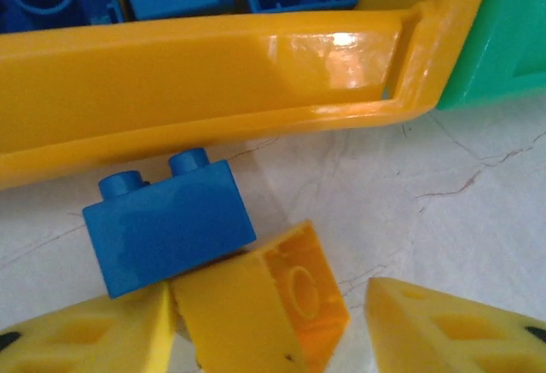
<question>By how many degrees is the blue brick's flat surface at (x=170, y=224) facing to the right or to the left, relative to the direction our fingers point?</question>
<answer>to the right by 13°</answer>
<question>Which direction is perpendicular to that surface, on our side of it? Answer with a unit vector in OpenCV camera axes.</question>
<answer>x=0.20, y=-0.10, z=-0.97</answer>
